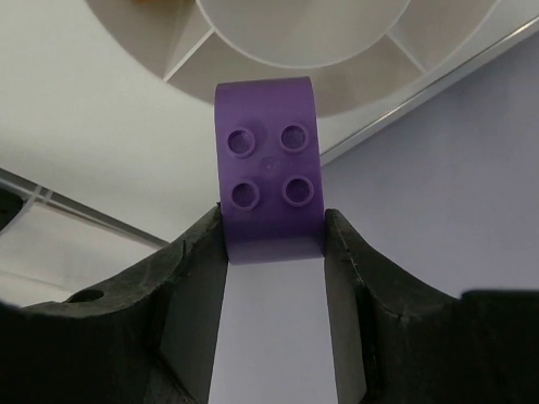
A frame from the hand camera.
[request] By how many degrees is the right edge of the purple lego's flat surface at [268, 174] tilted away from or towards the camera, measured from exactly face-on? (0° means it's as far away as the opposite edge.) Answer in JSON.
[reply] {"direction": "none", "degrees": 0}
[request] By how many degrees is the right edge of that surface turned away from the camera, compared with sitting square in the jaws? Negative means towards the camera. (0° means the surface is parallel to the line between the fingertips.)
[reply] 4
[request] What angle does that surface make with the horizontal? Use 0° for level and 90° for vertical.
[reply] 50°
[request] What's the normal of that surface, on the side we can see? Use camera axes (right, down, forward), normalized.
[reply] (0.01, 0.05, -1.00)
